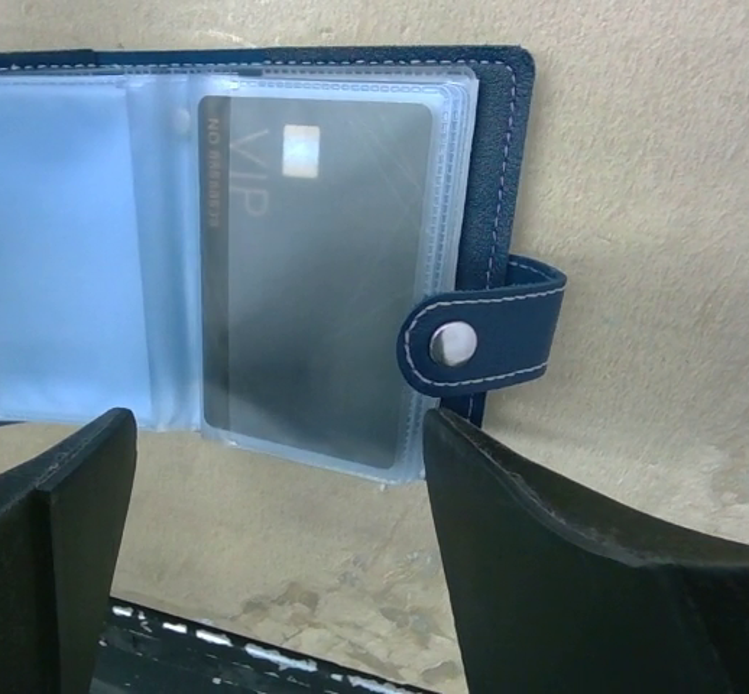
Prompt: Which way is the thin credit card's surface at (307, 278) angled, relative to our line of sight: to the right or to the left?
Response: Left.

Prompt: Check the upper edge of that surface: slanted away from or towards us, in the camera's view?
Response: Towards.

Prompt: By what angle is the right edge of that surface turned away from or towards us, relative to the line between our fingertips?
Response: 18° towards.

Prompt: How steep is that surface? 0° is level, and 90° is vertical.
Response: 3°.

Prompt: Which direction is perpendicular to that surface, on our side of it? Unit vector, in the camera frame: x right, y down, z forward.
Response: [-0.18, 0.35, -0.92]

